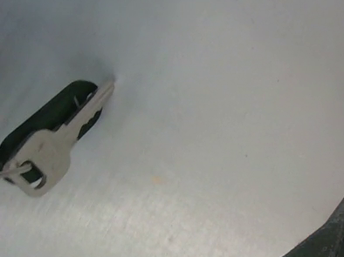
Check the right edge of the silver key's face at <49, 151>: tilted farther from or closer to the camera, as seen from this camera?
Farther.

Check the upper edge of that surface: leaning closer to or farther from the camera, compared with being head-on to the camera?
Closer.

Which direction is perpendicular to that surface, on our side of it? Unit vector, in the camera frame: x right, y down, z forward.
x=0.88, y=0.28, z=-0.37

